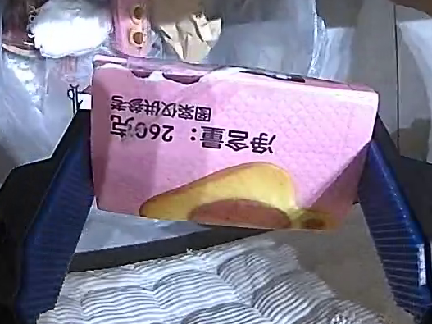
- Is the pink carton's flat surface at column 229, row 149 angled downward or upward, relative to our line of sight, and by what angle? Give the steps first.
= Normal (right, down, forward): (-0.03, 0.49, -0.87)
Result: Downward by 28 degrees.
